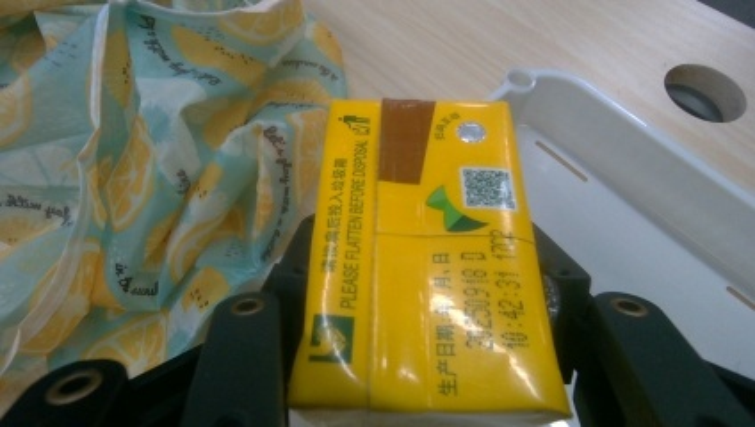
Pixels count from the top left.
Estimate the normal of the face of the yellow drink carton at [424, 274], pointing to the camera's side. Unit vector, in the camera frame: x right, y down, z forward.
[-0.06, -0.46, -0.89]

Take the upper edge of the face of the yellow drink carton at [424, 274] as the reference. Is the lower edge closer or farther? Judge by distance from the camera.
Closer.

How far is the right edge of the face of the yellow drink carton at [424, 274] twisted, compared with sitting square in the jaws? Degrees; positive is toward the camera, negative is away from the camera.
4

